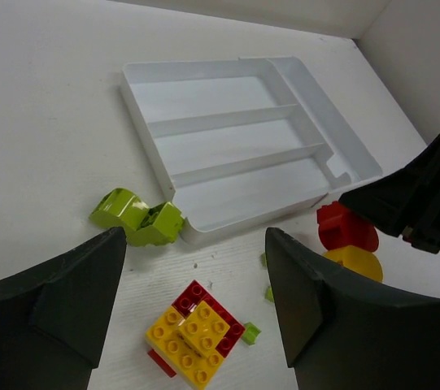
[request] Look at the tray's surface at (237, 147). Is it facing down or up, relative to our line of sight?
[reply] Up.
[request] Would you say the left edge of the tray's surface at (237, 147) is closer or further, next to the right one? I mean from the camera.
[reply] Closer.
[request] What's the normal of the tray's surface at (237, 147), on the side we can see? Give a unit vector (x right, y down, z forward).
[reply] [0.34, -0.49, -0.81]
